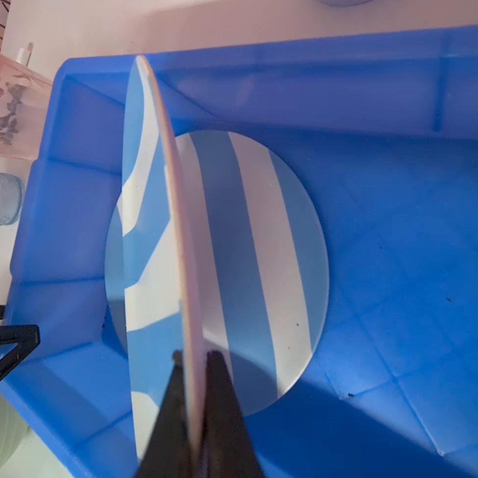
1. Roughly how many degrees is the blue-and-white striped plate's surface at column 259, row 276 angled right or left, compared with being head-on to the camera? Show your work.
Normal (right, down, forward): (-0.45, -0.01, -0.89)
Result: 24° left
